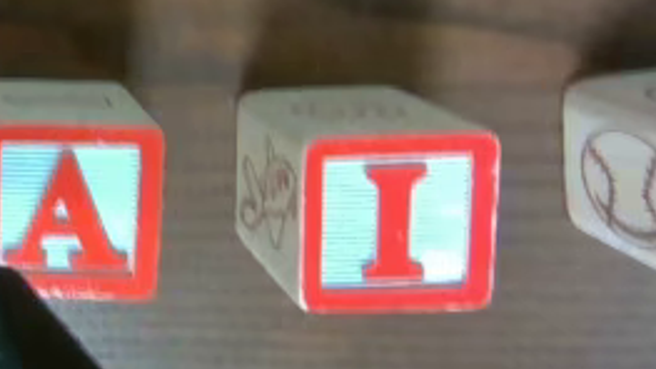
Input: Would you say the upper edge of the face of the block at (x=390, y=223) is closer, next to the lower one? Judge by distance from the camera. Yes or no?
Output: yes
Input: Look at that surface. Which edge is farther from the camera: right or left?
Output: right
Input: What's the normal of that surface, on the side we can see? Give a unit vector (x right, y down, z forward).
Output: [0.43, 0.32, -0.85]
